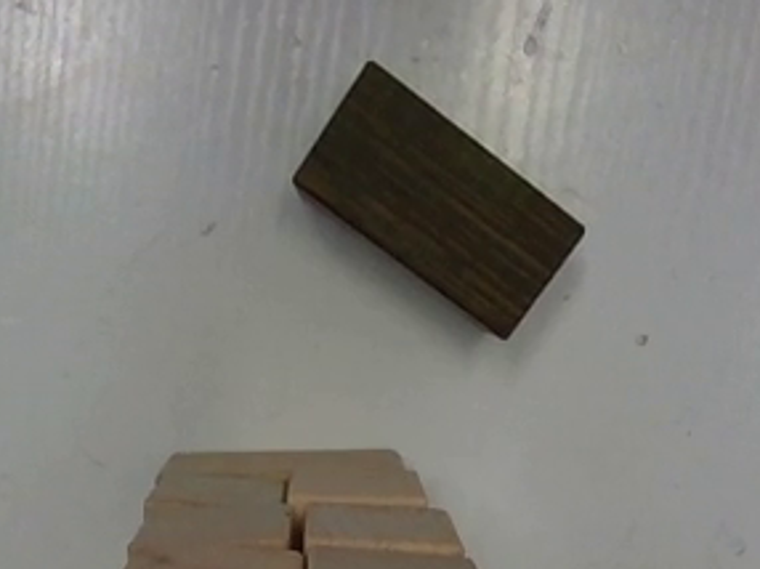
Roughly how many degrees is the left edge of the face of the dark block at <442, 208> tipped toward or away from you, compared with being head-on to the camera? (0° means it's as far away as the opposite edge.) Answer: 7° toward me
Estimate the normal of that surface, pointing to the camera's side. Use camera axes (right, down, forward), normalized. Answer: x=0.07, y=0.01, z=-1.00
